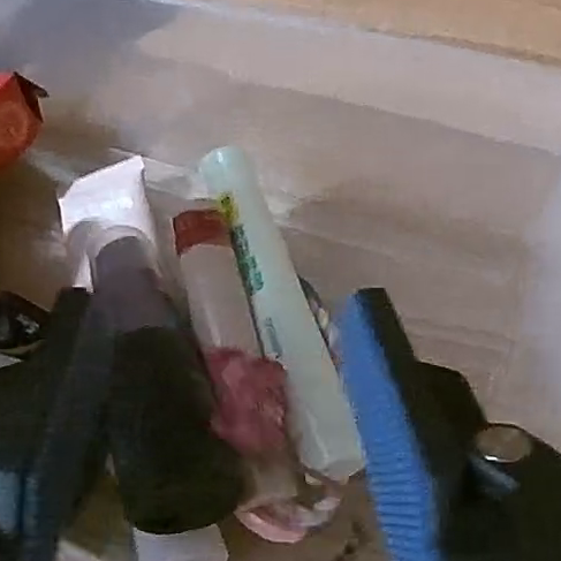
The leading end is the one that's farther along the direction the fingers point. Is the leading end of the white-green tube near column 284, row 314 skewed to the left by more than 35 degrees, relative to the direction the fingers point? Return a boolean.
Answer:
False
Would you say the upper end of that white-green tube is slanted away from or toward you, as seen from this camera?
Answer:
Away.
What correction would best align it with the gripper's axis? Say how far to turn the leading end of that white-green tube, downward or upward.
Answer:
Turn it 27 degrees down.
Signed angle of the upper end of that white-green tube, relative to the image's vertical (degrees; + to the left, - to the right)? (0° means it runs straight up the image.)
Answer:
20
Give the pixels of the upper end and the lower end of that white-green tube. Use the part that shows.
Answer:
column 224, row 146 and column 342, row 480
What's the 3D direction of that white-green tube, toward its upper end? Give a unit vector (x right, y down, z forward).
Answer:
[-0.29, -0.78, 0.55]
